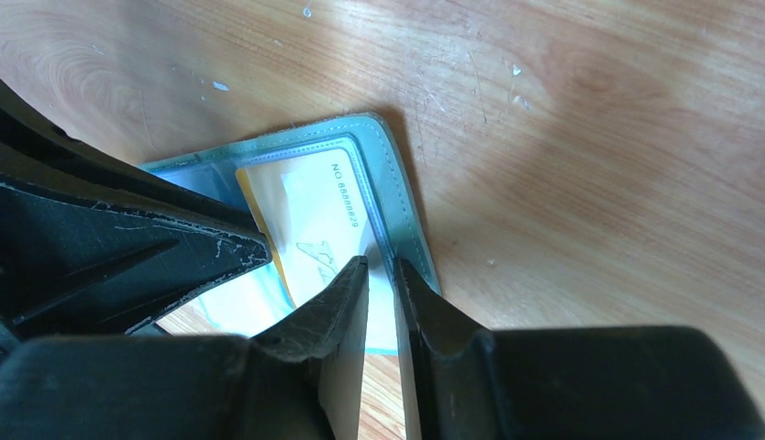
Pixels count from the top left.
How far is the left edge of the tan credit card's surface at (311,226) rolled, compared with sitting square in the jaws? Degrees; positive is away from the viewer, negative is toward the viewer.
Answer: 23
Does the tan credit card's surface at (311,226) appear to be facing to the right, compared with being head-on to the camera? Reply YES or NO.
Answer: NO
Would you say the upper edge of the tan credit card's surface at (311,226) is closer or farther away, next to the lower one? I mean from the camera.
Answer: closer
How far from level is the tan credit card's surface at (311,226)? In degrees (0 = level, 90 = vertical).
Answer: 4°
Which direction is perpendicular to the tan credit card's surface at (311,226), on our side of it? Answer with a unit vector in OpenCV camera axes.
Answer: [-0.41, 0.44, -0.80]
